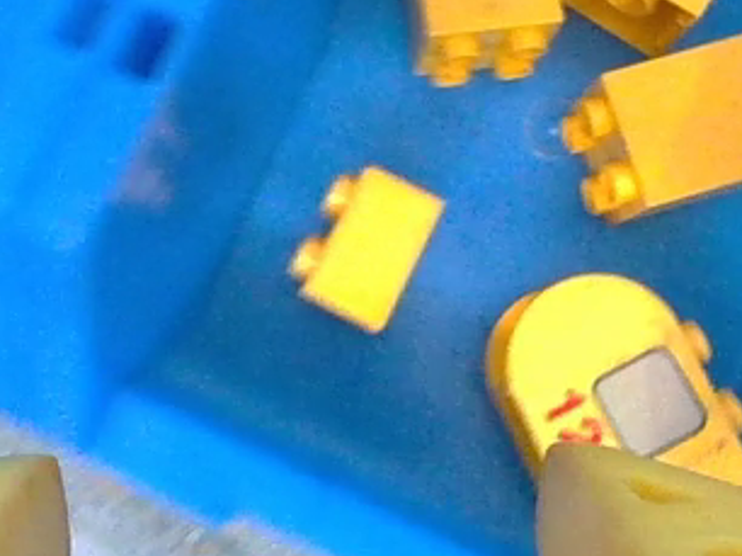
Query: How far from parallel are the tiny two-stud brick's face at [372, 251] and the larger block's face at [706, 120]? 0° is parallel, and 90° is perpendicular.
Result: 1 degree
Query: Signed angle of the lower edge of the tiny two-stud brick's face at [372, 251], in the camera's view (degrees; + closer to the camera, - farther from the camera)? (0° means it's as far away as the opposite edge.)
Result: 6
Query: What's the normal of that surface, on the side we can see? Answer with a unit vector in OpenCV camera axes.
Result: x=0.05, y=-0.08, z=-1.00
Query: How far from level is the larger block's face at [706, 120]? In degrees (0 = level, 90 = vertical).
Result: 0 degrees
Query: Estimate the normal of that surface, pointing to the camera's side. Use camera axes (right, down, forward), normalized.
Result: x=0.03, y=-0.06, z=-1.00
